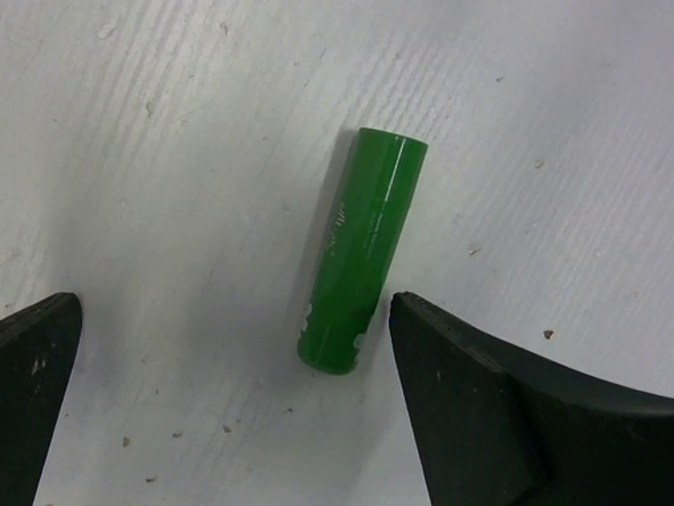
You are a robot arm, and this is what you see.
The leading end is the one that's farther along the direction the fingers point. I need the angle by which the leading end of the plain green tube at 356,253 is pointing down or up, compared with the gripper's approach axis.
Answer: up by 49 degrees
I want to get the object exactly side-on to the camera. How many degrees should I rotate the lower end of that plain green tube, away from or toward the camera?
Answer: turn it toward the camera by 8 degrees
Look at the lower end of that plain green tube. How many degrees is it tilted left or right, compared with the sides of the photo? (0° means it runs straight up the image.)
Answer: left by 16 degrees
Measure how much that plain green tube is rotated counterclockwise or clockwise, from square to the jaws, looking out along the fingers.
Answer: clockwise by 18 degrees
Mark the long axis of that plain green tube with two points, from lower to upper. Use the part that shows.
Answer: 322,371 and 390,132
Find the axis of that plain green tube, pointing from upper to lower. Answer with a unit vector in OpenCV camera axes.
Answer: (-0.26, 0.95, 0.14)
